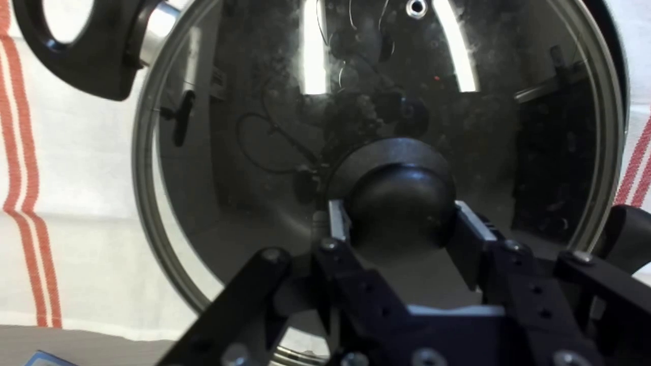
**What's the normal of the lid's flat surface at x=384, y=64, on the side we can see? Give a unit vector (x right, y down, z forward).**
x=0.01, y=0.26, z=-0.97

